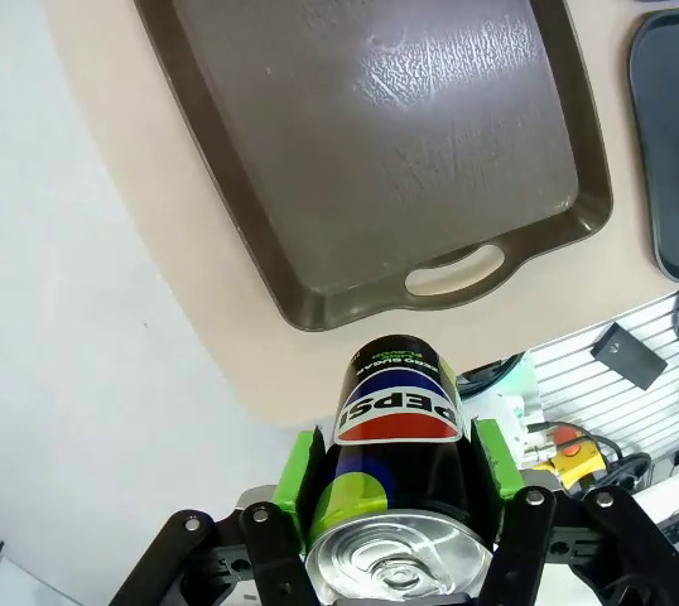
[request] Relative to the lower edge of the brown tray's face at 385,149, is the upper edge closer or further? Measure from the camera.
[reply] Closer
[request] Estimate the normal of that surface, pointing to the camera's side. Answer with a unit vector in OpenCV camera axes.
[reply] [-0.01, 0.47, -0.88]
